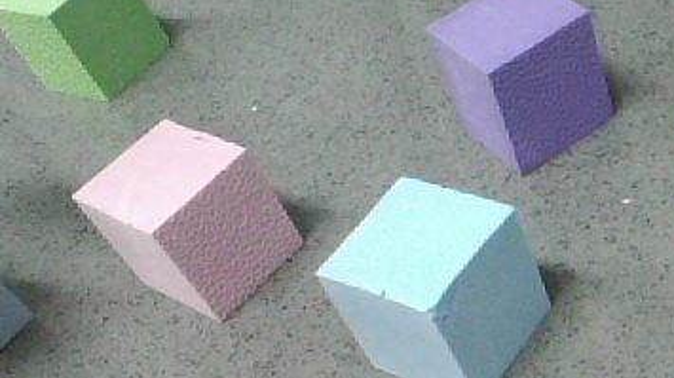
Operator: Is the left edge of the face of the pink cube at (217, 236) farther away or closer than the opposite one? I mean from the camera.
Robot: closer
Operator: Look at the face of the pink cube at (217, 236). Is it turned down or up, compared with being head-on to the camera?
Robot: down
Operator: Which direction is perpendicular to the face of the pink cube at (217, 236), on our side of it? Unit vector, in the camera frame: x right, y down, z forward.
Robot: [0.67, 0.23, -0.71]
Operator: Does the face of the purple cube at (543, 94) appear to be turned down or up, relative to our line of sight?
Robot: down
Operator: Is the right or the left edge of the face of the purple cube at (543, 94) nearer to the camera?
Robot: left
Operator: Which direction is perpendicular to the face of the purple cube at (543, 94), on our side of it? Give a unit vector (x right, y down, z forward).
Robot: [0.41, 0.41, -0.82]
